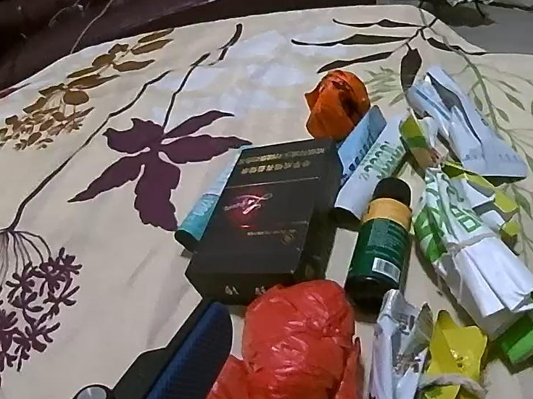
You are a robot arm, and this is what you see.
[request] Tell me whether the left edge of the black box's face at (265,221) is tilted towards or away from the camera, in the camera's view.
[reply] Away.
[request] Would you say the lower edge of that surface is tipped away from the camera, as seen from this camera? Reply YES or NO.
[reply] NO
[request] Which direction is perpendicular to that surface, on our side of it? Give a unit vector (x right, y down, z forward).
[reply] x=-0.37, y=-0.70, z=-0.61
